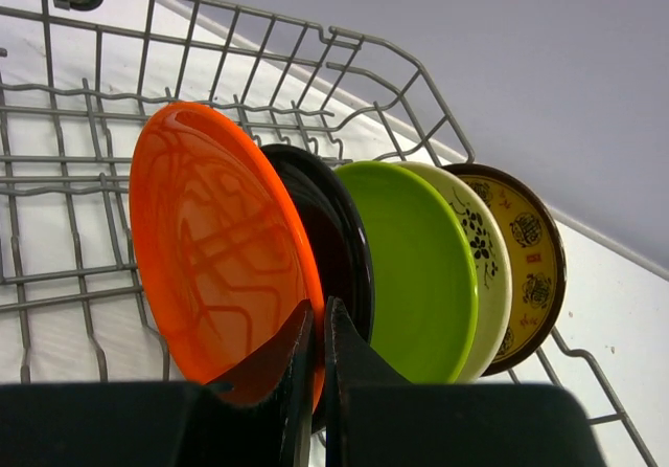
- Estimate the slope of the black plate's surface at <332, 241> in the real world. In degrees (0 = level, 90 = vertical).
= 73°
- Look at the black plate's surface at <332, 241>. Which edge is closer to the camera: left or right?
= right
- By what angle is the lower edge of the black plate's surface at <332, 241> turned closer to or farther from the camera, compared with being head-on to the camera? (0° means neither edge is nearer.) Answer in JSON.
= {"direction": "closer", "degrees": 7}
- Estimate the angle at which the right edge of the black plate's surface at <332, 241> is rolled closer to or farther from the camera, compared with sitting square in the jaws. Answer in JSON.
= {"direction": "closer", "degrees": 40}
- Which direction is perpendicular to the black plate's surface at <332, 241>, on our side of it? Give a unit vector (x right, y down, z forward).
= [-0.66, -0.11, -0.75]
